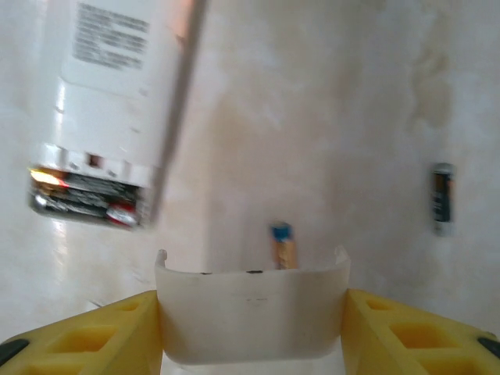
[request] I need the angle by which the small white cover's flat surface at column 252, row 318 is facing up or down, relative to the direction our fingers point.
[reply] 9° up
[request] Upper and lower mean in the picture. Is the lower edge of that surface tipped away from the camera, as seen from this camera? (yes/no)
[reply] yes
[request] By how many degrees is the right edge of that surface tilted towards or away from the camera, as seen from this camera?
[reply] 6° away from the camera
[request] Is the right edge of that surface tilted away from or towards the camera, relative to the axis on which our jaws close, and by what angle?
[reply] 4° away from the camera
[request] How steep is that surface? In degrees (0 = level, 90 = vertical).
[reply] 8°
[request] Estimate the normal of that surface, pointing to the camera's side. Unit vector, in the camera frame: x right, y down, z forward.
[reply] x=0.07, y=0.27, z=-0.96
